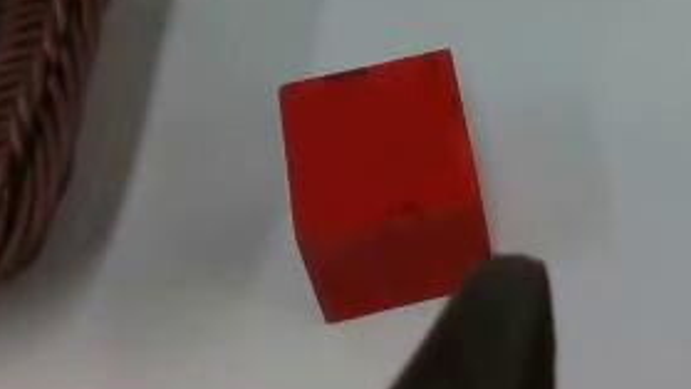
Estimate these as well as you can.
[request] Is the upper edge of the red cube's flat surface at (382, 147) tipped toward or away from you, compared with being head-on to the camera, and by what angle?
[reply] 31° away
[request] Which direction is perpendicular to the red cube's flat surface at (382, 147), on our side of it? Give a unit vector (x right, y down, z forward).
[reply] (-0.17, -0.48, -0.86)
